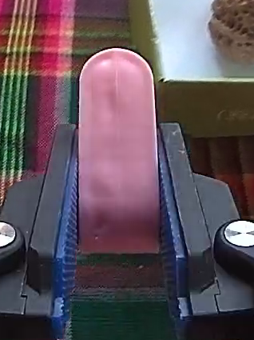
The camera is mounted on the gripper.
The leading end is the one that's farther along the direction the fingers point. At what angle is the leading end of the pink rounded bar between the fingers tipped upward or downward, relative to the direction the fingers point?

47 degrees up

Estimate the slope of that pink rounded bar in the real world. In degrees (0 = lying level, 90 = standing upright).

12 degrees

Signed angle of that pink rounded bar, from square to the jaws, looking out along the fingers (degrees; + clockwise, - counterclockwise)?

1

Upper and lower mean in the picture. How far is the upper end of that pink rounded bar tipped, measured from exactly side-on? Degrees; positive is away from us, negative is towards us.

12

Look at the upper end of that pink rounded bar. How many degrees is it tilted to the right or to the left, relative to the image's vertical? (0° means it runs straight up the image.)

0 degrees

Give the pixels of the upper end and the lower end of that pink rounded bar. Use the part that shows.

column 118, row 49 and column 117, row 253

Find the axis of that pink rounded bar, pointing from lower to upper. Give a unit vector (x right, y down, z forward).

(0.00, -0.99, 0.16)

